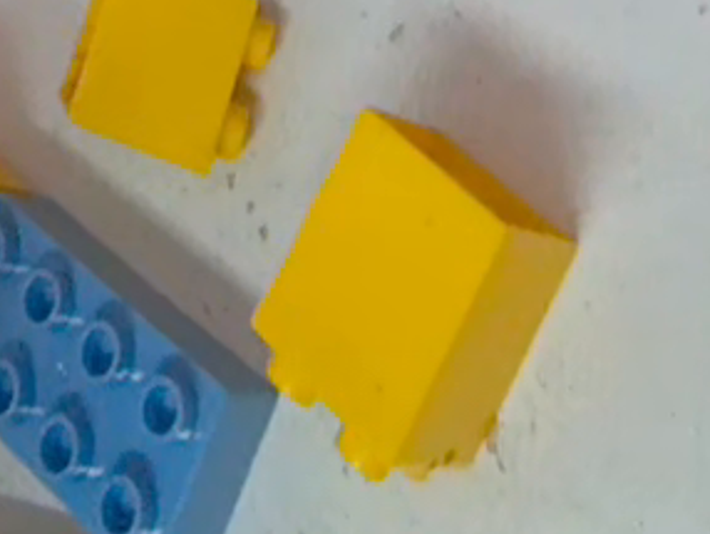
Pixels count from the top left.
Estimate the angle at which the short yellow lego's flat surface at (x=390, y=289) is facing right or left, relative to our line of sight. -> 28 degrees left
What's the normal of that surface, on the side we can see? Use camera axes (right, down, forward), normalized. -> (-0.48, -0.05, -0.88)
